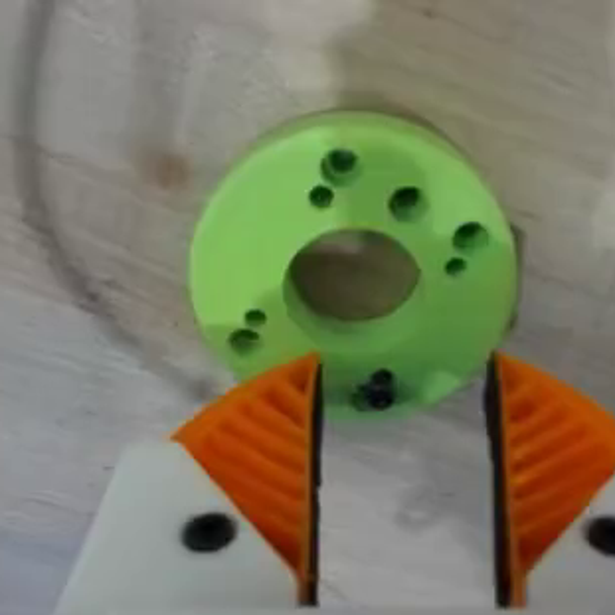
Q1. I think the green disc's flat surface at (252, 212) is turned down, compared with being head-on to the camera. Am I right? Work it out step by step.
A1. Normal (right, down, forward): (-0.08, 0.46, -0.89)
Result: Yes.

